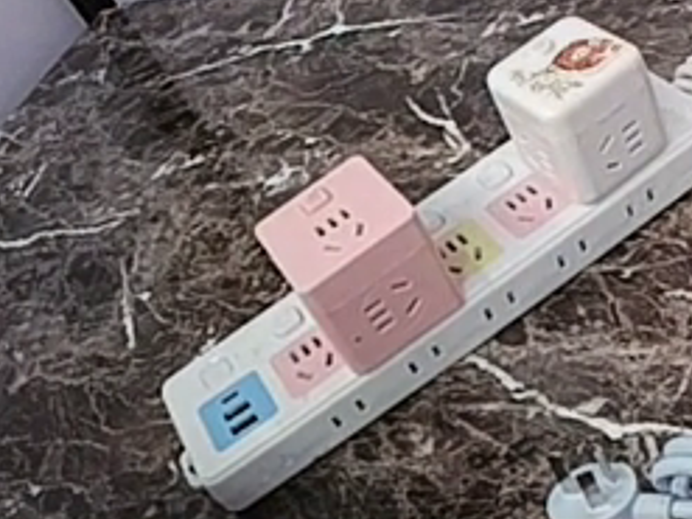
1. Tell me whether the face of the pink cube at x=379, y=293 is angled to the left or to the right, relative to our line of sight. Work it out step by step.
Normal (right, down, forward): [0.40, 0.48, -0.78]
Result: right
